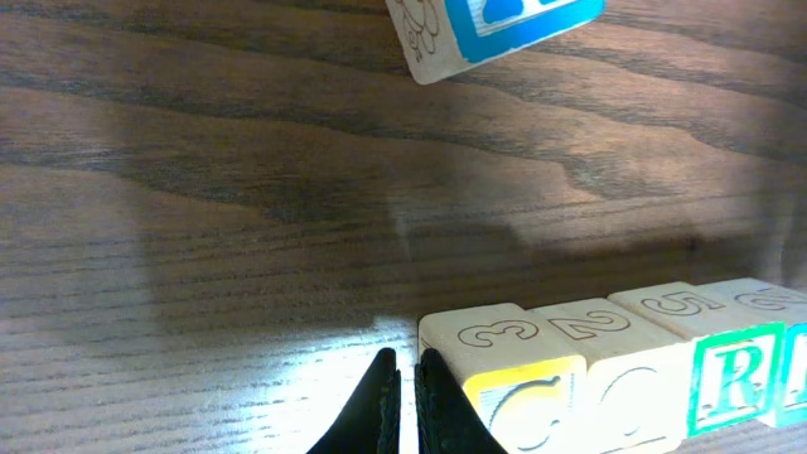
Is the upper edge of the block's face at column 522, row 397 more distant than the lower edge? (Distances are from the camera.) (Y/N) N
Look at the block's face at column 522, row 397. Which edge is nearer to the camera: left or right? left
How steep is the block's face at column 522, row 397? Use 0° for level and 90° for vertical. 1°
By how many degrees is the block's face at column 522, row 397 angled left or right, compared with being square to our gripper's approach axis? 15° right
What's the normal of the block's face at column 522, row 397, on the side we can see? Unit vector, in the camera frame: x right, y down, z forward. x=0.24, y=0.18, z=-0.96
